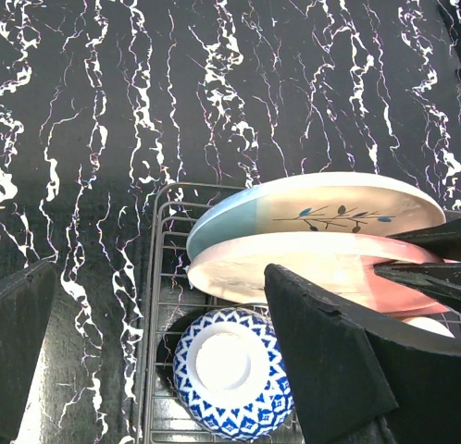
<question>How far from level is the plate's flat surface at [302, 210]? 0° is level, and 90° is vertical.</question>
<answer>76 degrees</answer>
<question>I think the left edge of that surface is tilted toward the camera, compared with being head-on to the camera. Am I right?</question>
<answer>yes</answer>
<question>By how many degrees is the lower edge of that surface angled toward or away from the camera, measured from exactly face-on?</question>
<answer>59 degrees away from the camera</answer>
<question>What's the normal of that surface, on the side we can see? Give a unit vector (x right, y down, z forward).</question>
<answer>(0.11, 0.85, -0.51)</answer>
